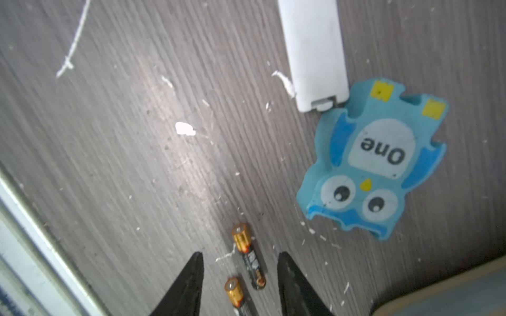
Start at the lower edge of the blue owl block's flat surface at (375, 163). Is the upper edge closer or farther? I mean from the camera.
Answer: closer
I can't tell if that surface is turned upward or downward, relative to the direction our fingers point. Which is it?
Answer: upward
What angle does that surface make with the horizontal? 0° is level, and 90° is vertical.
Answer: 0 degrees
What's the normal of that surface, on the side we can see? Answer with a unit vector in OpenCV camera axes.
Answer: [0.03, 0.25, -0.97]
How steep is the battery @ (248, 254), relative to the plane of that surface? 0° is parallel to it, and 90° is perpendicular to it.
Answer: 1 degree
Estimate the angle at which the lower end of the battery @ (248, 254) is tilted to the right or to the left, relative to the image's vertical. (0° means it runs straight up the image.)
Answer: 20 degrees to the right
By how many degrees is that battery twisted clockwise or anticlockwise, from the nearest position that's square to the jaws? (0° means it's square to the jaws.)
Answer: 19 degrees anticlockwise
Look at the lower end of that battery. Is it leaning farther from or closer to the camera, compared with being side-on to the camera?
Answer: farther from the camera
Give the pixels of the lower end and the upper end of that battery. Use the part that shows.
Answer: (261, 289) and (237, 224)
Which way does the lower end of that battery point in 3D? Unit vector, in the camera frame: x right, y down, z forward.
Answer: [0.31, 0.92, 0.23]
